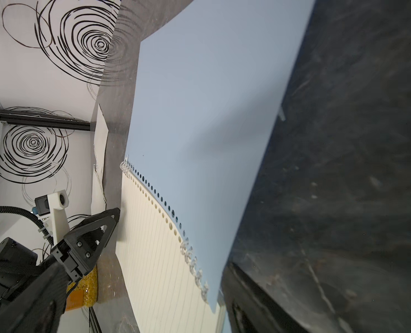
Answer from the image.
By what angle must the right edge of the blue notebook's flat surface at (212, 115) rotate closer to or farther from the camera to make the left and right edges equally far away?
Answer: turn it 48 deg farther from the camera
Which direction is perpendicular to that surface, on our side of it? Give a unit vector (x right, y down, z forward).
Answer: [-0.75, 0.00, -0.66]
